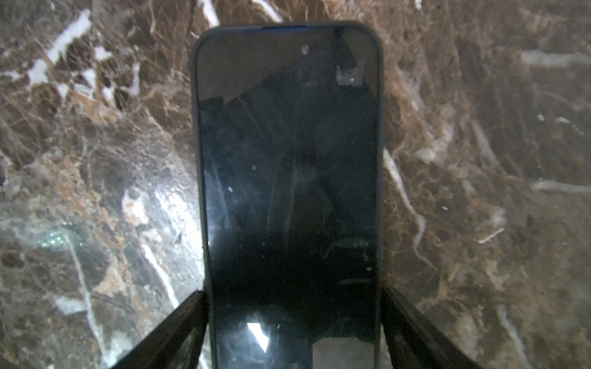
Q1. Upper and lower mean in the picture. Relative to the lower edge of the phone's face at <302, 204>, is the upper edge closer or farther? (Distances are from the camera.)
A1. Closer

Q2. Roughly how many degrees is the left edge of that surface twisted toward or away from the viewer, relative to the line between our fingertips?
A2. 1° away from the viewer

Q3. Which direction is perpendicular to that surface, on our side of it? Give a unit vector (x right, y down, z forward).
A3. x=-0.01, y=0.11, z=-0.99

